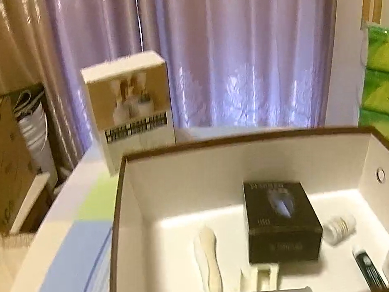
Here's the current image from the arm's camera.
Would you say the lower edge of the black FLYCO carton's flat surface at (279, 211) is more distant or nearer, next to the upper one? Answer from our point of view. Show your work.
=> Normal (right, down, forward): x=-0.07, y=-0.96, z=-0.29
Result: Nearer
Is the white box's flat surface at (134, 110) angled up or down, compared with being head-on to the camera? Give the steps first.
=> Normal (right, down, forward): x=0.39, y=0.42, z=-0.82
Result: Down
